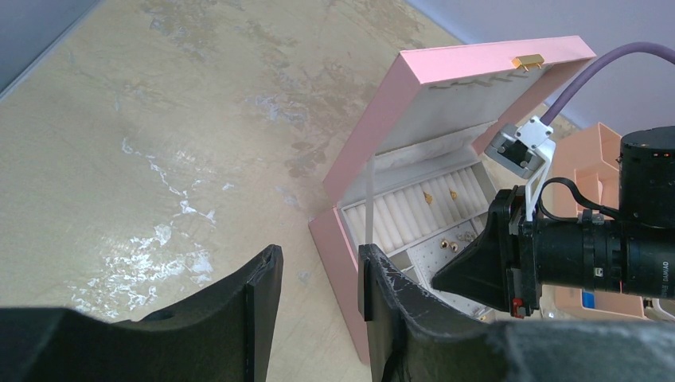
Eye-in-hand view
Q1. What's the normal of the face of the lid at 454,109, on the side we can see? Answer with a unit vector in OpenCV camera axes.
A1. (0.46, 0.83, -0.31)

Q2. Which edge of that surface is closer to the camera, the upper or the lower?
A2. the upper edge

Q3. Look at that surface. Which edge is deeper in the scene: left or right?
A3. the right edge

